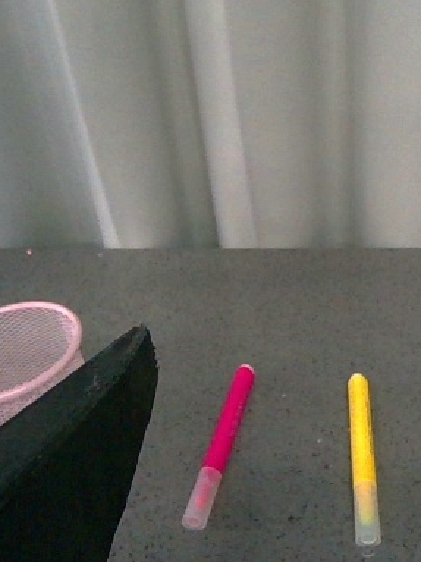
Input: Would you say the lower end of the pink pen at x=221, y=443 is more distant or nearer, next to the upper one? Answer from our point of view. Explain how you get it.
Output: Ends: lower x=191, y=530; upper x=249, y=365
Axis, upper to lower (right, down, forward): [-0.29, 0.57, -0.77]
Result: Nearer
